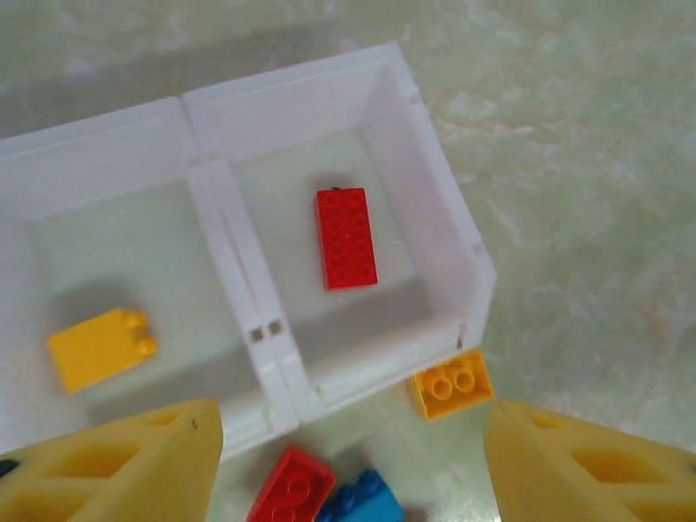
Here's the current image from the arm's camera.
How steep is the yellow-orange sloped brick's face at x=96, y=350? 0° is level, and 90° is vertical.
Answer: 2 degrees
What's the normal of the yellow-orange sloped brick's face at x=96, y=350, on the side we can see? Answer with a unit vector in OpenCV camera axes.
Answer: (0.21, -0.18, -0.96)
